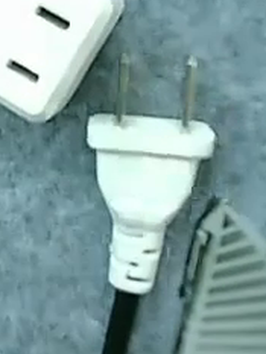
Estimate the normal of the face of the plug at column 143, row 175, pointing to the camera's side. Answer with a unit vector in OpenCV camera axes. x=-0.08, y=0.09, z=-0.99
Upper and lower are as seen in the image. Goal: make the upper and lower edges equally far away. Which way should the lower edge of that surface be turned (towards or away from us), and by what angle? Turn it towards us by 5 degrees
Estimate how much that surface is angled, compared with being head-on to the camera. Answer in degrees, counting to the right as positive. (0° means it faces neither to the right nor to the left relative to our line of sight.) -4
